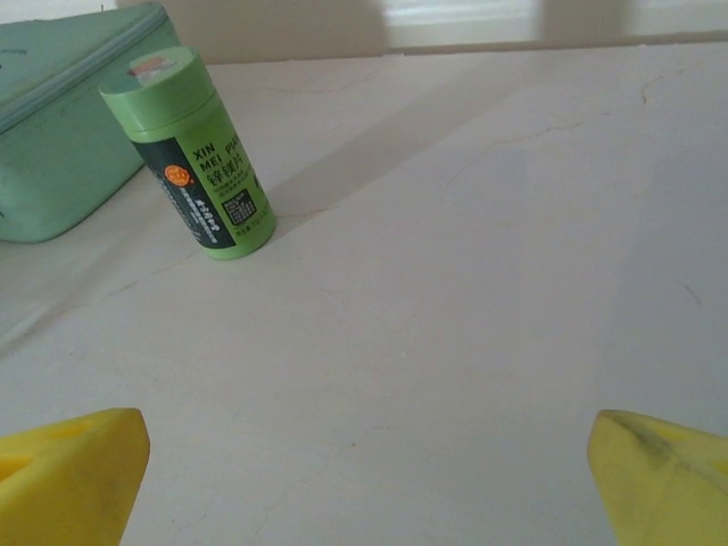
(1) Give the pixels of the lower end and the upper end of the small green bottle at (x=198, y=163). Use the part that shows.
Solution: (x=250, y=252) and (x=138, y=58)
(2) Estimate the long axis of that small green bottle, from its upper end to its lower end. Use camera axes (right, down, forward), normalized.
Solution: [0.24, 0.67, 0.70]
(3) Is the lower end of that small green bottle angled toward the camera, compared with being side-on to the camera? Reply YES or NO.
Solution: NO
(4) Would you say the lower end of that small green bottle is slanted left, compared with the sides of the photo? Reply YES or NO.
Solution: NO
